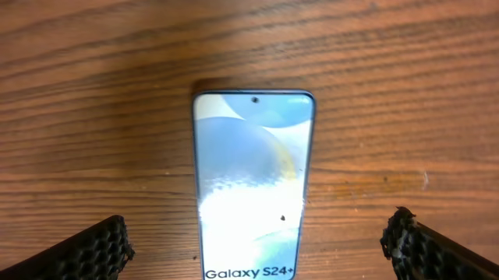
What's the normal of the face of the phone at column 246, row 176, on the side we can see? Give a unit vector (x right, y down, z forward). x=0.09, y=0.38, z=-0.92
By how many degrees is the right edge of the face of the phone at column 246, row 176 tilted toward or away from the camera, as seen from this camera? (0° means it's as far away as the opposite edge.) away by 5°
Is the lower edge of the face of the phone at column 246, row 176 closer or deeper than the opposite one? deeper
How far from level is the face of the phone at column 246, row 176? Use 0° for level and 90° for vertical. 1°
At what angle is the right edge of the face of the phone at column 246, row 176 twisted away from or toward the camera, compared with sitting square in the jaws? away by 5°
